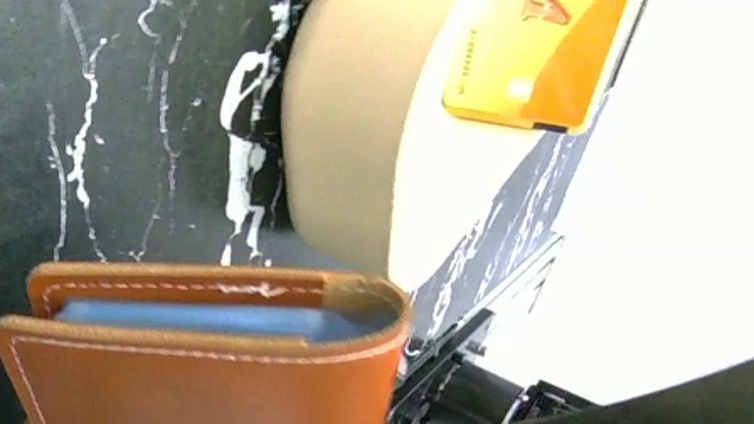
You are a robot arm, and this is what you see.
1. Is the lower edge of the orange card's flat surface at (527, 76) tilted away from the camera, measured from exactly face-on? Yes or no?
yes
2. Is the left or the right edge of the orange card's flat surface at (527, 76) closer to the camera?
right
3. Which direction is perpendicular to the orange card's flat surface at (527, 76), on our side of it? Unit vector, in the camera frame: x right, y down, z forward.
(-0.32, 0.51, -0.80)
